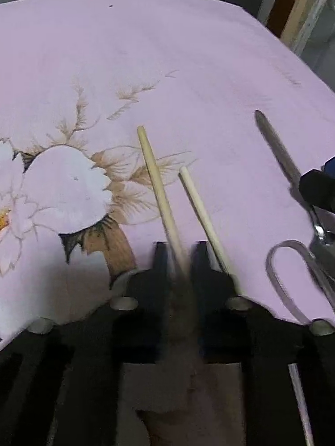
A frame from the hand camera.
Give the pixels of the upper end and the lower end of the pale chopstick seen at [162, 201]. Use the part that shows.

[139, 126] and [186, 277]

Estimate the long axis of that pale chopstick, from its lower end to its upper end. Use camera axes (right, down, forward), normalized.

(-0.27, -0.89, 0.36)

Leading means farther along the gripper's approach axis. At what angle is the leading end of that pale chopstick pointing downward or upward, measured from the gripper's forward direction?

44° up

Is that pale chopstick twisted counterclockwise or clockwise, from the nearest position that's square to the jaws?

CCW

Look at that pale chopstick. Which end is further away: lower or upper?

upper

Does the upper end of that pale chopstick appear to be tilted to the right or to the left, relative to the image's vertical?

left

